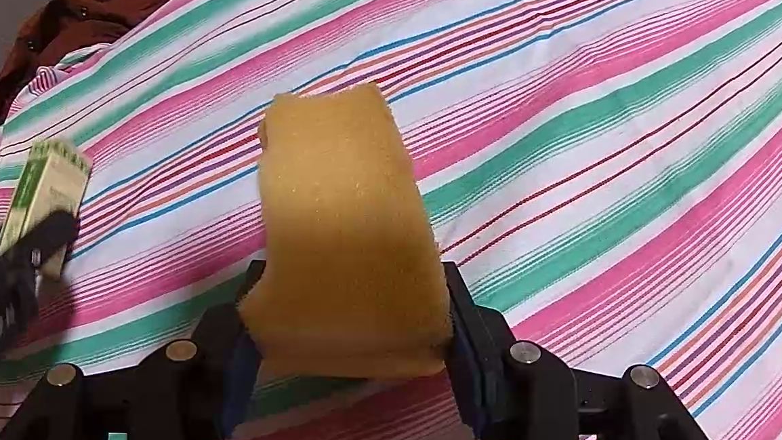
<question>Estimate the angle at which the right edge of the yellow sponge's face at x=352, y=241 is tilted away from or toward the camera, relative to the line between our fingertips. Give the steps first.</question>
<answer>Normal (right, down, forward): (0.10, -0.39, -0.92)
Line between the fingertips: (1.00, 0.00, 0.10)
Result: 0°</answer>
